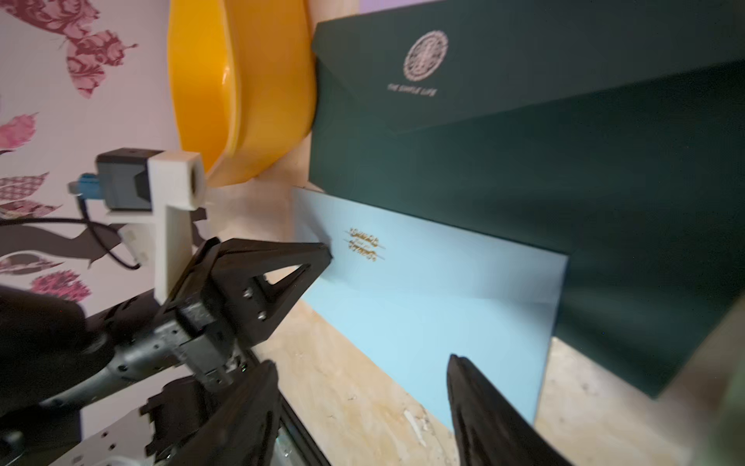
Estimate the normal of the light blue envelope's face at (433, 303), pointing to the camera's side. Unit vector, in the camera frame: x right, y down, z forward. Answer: [-0.73, 0.18, -0.66]
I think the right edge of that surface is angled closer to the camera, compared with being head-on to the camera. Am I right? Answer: Yep.
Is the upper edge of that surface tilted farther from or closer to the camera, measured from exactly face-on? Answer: Closer.
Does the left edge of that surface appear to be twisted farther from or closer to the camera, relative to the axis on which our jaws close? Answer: Farther.
